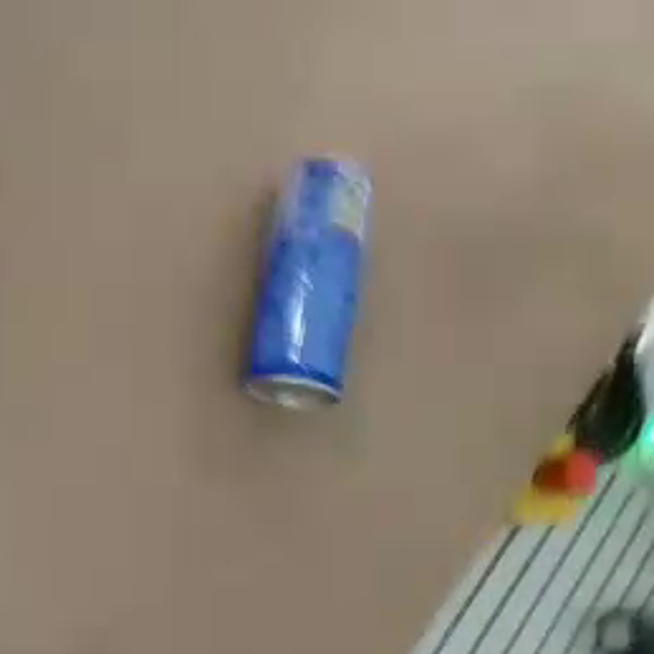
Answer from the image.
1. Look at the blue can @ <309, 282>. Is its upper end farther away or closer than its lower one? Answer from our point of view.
Farther away.
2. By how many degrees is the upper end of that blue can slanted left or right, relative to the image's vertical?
Right by 9 degrees.
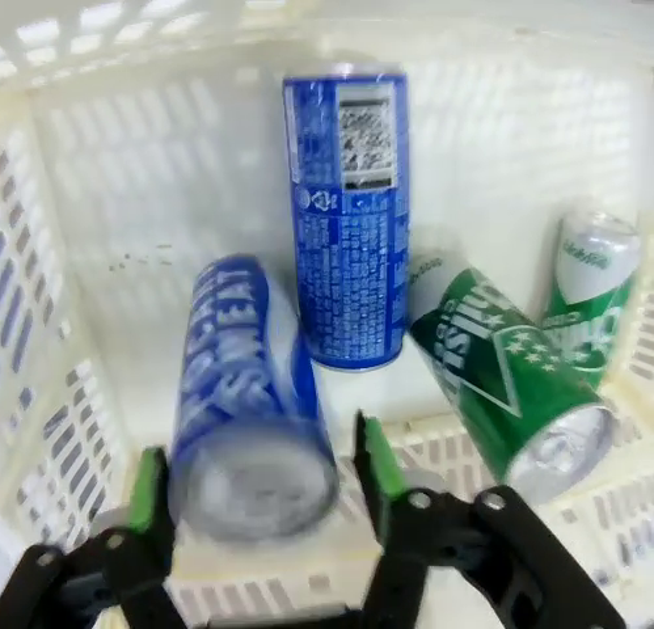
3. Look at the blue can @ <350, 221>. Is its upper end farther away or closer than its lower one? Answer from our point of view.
Closer.
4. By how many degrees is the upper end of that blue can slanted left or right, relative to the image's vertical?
Left by 2 degrees.
